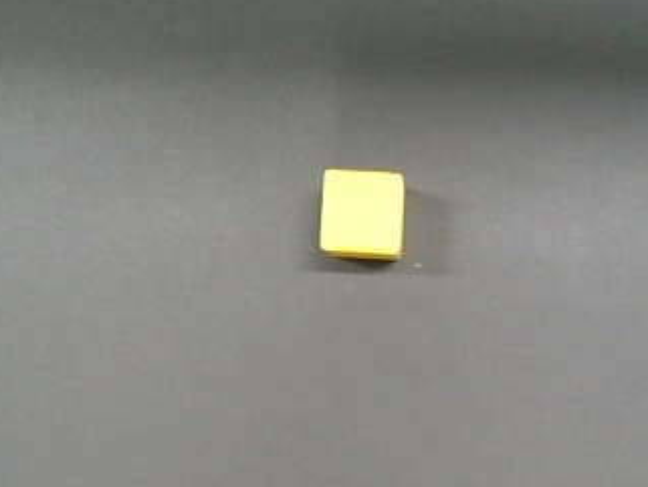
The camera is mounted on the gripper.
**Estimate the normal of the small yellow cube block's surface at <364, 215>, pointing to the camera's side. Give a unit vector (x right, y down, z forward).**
(-0.06, -0.11, -0.99)

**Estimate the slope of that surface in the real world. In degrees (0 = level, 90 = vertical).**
4°

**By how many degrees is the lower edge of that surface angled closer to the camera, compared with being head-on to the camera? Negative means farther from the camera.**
8

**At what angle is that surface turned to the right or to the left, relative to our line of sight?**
left by 1°

